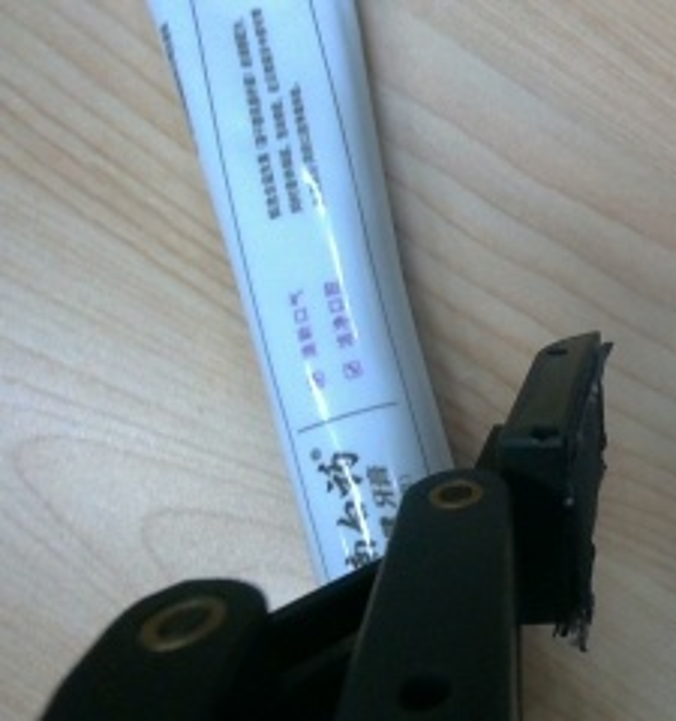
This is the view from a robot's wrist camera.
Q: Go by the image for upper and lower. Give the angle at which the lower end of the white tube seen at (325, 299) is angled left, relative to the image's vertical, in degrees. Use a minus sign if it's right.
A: -15
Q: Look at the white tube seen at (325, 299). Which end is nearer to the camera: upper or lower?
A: the lower end
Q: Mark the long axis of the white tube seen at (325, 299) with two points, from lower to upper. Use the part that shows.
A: (394, 557) and (247, 1)
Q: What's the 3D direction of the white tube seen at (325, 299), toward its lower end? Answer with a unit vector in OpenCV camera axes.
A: [0.22, 0.92, -0.32]
